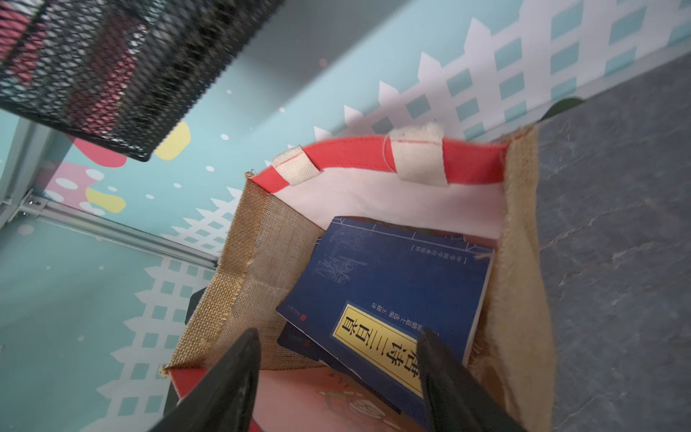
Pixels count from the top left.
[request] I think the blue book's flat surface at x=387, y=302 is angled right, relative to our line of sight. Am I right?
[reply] no
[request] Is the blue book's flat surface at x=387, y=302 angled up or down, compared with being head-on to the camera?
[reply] up
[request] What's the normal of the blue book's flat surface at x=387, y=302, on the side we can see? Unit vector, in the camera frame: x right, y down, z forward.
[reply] [-0.46, -0.56, -0.69]
